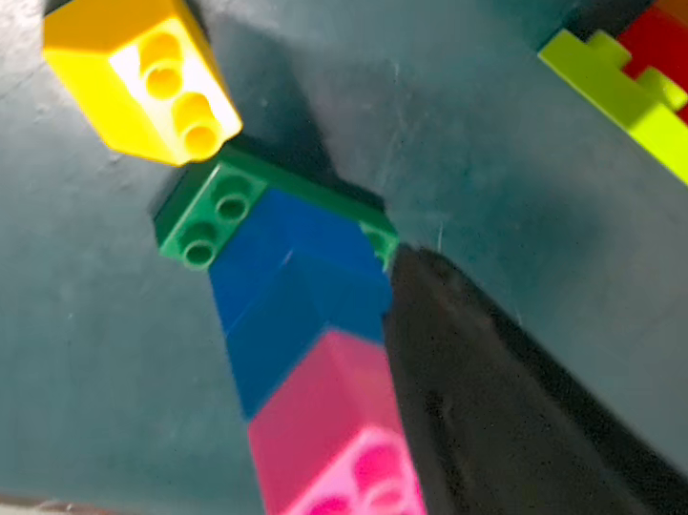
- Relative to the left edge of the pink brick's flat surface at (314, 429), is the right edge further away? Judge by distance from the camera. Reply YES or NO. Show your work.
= Normal (right, down, forward): x=-0.66, y=-0.28, z=-0.70
Result: NO
